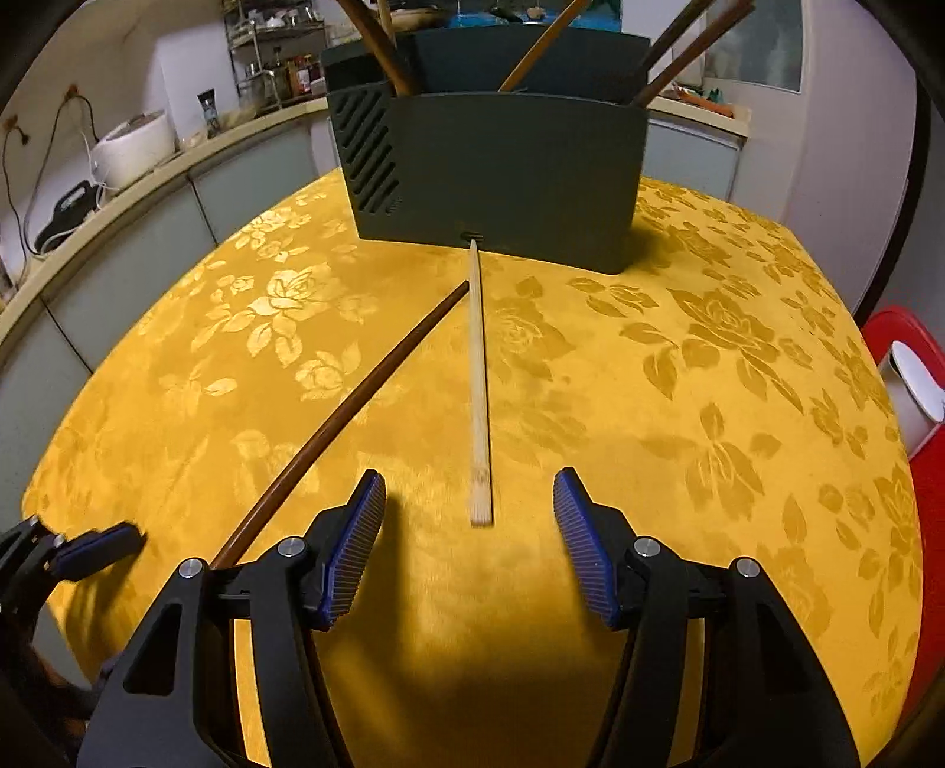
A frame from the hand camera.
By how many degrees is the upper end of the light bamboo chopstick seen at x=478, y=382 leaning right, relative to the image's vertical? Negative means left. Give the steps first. Ends: upper x=473, y=238; lower x=483, y=525
Result: -2
